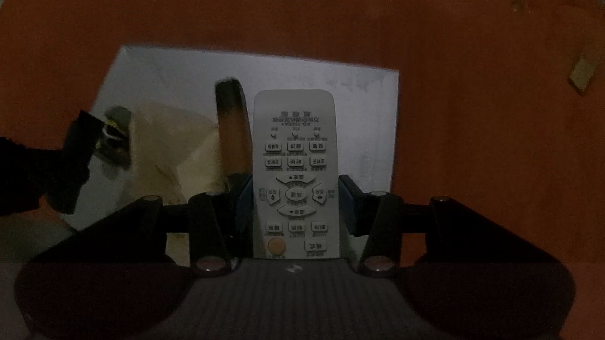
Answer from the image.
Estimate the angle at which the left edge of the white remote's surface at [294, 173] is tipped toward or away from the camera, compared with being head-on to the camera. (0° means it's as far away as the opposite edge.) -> toward by 1 deg
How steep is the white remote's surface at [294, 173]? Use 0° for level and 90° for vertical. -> 10 deg
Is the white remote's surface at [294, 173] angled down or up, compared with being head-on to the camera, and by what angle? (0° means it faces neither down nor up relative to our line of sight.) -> up by 7 deg
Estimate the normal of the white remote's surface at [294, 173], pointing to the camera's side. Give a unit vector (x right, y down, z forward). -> [0.04, -0.13, -0.99]
